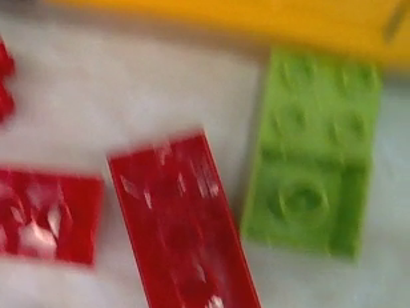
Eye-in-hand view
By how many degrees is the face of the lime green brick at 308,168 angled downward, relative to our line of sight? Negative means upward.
-12
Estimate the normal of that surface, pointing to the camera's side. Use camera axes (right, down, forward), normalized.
[0.07, -0.22, -0.97]
